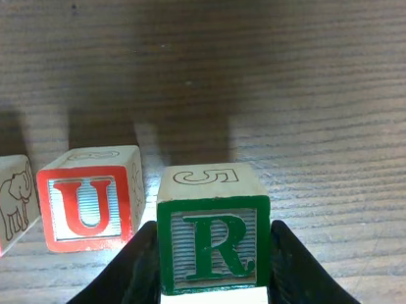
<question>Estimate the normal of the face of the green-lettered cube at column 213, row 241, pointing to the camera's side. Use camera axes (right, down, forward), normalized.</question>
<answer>[0.03, 0.13, -0.99]</answer>
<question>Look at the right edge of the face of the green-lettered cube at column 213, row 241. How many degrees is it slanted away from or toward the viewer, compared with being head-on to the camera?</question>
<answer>4 deg away from the viewer.</answer>
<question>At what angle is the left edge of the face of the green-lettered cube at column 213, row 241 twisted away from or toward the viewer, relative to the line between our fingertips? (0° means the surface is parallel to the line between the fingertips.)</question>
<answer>3 deg toward the viewer.</answer>
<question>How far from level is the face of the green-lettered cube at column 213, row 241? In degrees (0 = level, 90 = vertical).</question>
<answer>7 deg.</answer>
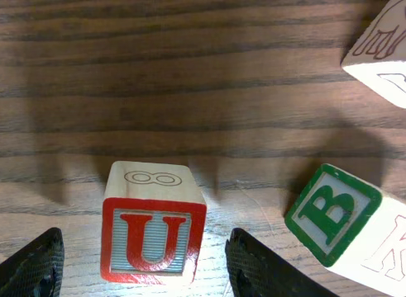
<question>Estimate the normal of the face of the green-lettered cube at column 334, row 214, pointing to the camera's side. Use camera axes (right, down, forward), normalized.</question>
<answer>[-0.86, -0.39, -0.33]</answer>
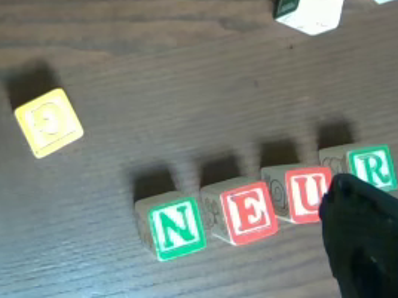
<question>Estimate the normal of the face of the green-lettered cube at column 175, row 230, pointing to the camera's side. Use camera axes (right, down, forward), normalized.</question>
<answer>[0.38, 0.01, -0.93]</answer>
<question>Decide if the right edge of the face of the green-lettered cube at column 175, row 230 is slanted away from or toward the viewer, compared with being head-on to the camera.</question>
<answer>Away from the viewer.</answer>
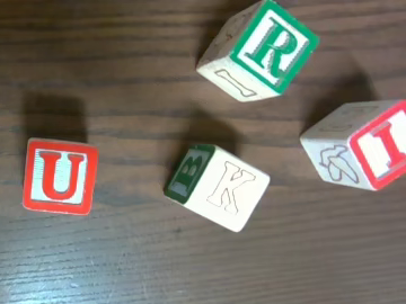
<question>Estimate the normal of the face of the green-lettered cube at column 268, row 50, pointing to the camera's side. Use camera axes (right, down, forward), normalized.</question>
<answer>[0.43, 0.10, -0.90]</answer>
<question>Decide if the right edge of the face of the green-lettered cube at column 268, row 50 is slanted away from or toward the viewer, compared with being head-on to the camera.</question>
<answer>Away from the viewer.</answer>
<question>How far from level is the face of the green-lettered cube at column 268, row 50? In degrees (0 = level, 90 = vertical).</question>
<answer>1 deg.</answer>
